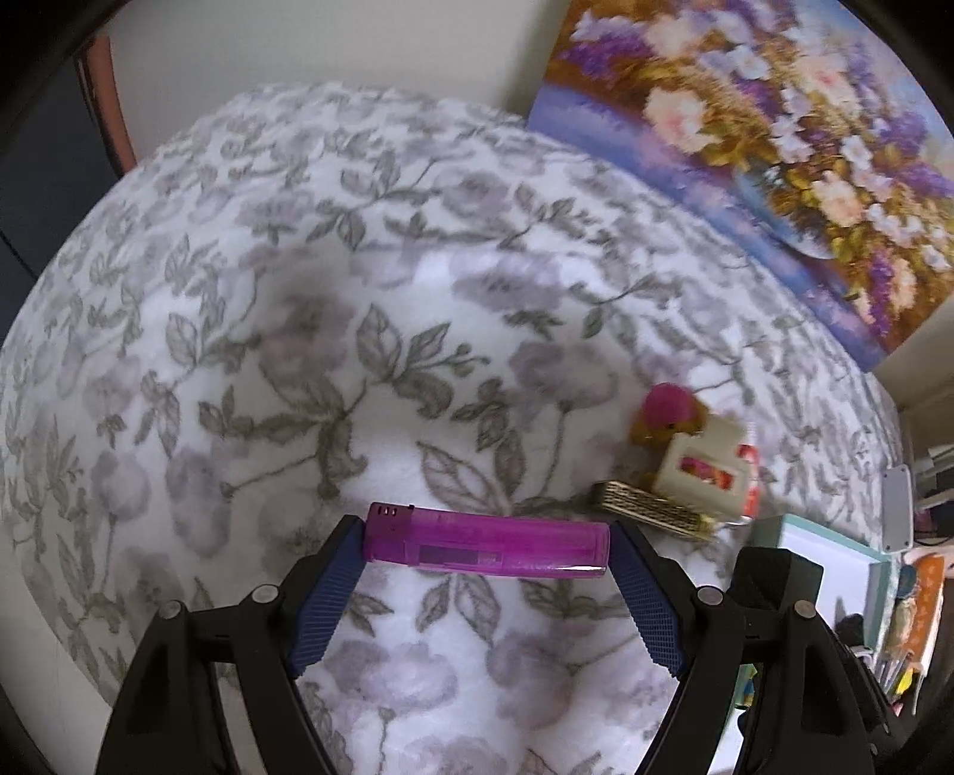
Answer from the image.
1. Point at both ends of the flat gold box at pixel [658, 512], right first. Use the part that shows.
[724, 536] and [592, 488]
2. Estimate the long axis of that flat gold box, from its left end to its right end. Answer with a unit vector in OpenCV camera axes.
x=0.93, y=0.37, z=-0.01
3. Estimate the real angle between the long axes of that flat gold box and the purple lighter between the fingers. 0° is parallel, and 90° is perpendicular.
14 degrees
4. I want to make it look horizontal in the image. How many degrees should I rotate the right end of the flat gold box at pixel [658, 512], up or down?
turn it 20 degrees up
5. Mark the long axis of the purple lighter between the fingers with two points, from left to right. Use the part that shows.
[364, 530] and [610, 555]
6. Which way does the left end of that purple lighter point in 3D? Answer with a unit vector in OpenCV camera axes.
x=-0.99, y=-0.15, z=-0.05
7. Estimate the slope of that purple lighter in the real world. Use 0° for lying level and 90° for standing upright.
2 degrees
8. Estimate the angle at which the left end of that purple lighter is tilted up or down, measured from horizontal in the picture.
6 degrees up
